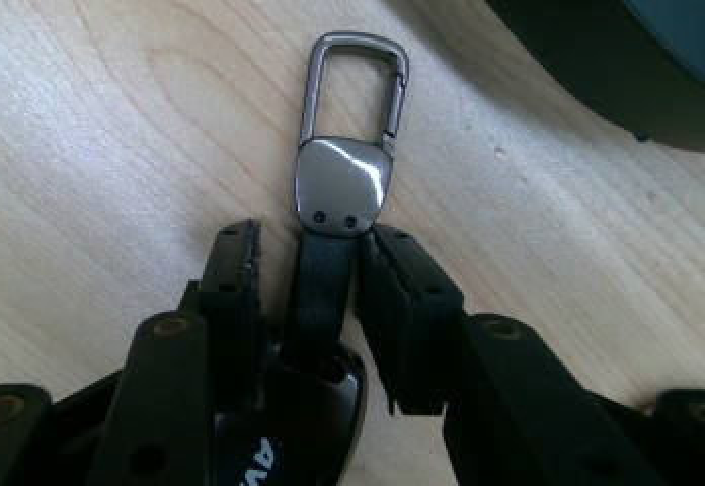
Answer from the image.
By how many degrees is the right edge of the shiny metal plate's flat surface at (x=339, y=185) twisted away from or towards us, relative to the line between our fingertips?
1 degree towards

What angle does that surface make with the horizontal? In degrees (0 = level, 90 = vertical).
3 degrees

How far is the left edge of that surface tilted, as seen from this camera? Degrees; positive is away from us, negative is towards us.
-7

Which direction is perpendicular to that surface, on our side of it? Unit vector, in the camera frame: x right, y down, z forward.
x=0.16, y=0.21, z=-0.97

